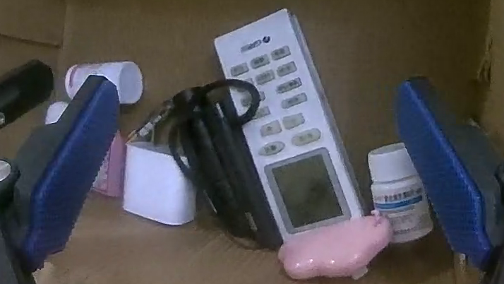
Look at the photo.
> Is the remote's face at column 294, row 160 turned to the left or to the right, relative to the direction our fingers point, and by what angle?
22° left.
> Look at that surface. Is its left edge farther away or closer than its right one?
Farther away.
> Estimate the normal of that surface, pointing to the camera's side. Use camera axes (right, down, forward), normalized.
[-0.35, 0.13, -0.93]
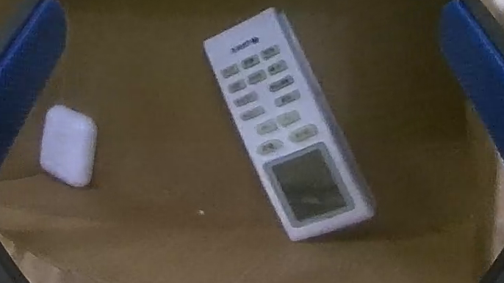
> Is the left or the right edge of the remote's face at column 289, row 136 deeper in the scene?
Left.
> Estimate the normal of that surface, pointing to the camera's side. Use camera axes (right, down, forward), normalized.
[-0.39, 0.19, -0.90]
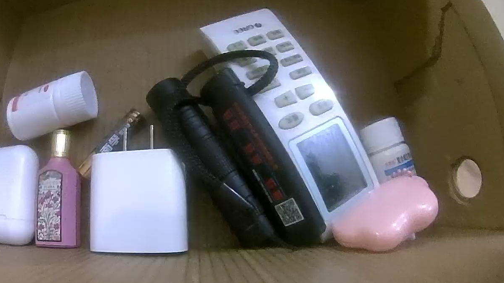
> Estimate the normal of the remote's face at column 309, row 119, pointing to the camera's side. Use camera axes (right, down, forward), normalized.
[0.21, -0.29, -0.93]
